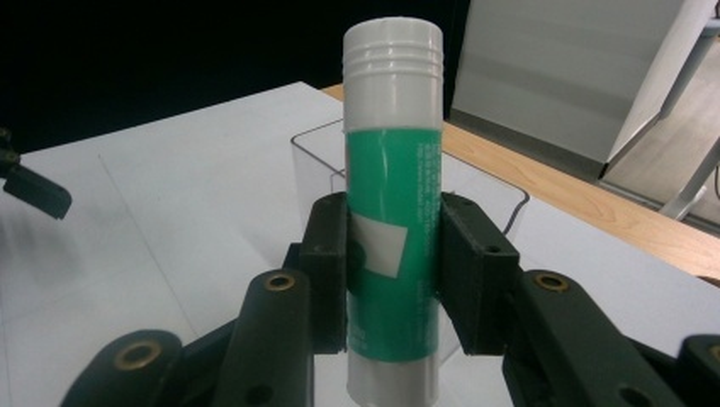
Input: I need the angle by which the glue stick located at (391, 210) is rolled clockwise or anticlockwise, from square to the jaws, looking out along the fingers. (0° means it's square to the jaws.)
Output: 0 deg
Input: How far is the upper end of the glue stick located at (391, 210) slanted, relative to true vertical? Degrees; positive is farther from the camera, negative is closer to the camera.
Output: 34
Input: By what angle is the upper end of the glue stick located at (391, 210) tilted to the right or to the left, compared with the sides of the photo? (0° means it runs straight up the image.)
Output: 1 deg to the right
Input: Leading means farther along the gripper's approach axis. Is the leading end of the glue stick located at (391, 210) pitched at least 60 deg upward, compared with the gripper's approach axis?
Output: yep
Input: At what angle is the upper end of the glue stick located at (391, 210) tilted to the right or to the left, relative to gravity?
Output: 4 deg to the left
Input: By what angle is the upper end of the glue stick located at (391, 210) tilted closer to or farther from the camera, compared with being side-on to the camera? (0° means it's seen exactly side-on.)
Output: 5 deg closer to the camera
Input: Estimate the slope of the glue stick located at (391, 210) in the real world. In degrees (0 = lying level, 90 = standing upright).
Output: 56 deg
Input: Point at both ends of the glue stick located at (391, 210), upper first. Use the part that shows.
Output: (393, 17) and (389, 406)
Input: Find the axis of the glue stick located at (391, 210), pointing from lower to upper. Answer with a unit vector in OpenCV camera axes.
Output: (0.00, -1.00, -0.06)
